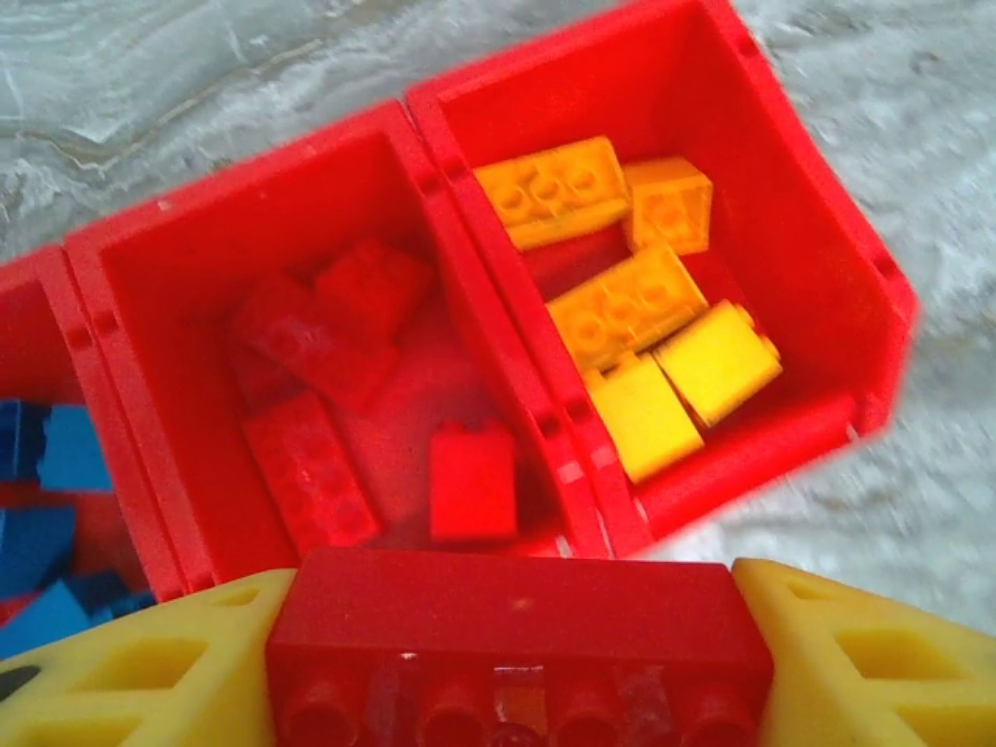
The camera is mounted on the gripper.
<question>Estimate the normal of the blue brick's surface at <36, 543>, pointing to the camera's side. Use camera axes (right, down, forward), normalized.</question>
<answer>(1.00, 0.01, 0.05)</answer>
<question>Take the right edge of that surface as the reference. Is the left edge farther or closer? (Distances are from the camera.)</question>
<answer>closer</answer>
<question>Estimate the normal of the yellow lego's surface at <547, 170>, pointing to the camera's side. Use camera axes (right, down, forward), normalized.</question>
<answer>(0.04, -0.11, -0.99)</answer>
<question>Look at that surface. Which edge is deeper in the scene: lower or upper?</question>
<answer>upper</answer>
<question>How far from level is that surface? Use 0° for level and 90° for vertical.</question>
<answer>5 degrees</answer>
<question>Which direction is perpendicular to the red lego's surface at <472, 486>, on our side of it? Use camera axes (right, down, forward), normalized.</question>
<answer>(-0.05, -0.17, -0.98)</answer>
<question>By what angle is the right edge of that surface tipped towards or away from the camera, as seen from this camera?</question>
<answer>5 degrees towards</answer>
